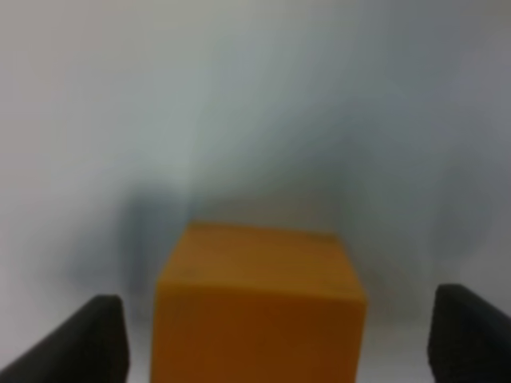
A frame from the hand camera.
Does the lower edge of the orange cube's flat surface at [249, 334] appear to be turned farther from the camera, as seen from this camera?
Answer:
yes
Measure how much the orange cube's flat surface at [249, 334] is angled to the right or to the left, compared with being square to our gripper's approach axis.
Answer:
left by 2 degrees
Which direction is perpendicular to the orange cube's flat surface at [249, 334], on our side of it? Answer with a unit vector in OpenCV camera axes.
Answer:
x=0.00, y=0.18, z=-0.98
